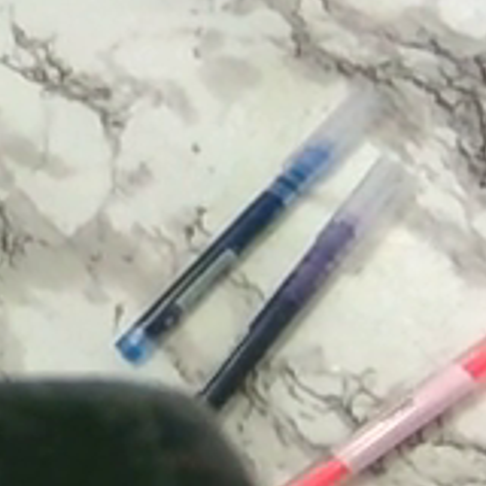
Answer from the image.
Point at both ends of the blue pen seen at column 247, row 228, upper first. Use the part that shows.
column 377, row 95 and column 124, row 354

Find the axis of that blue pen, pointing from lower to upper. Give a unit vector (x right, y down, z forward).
(0.64, -0.72, 0.27)

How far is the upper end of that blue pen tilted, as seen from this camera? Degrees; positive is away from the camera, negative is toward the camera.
16

